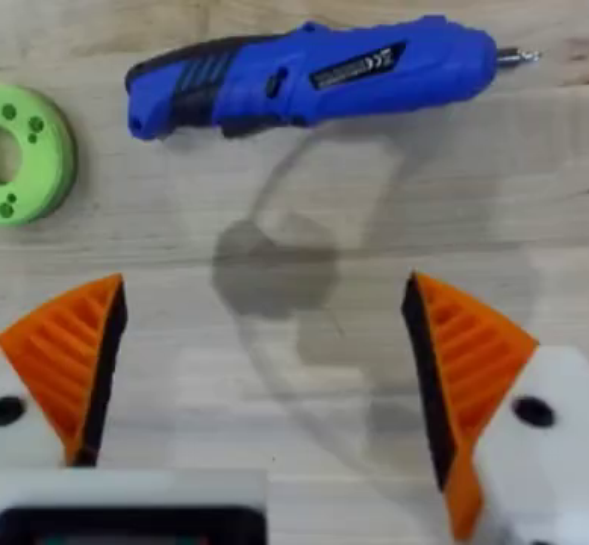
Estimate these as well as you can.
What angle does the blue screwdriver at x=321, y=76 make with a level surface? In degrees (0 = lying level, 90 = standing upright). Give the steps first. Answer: Ends: left x=124, y=102; right x=539, y=48
Axis, right to left (right, down, forward): x=-0.99, y=0.05, z=0.16
Up: x=-0.07, y=0.15, z=-0.99
Result: 4°.
